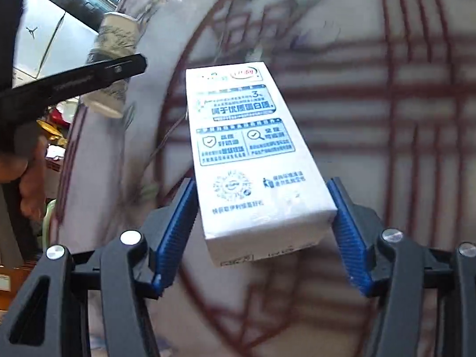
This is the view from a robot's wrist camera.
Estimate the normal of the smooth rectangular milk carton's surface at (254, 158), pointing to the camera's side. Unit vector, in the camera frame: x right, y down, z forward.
x=-0.05, y=-0.56, z=-0.82
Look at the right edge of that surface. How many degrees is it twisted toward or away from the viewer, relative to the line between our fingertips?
1 degree away
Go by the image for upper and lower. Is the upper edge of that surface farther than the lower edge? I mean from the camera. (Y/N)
Y
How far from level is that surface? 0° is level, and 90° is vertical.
37 degrees
